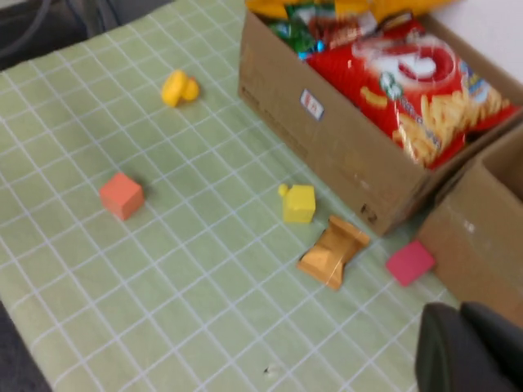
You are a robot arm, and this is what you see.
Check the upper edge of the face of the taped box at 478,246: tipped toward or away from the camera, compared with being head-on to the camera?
toward
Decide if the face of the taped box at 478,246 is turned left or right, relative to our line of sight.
left
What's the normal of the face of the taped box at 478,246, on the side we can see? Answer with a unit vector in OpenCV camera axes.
[-0.77, 0.51, -0.37]
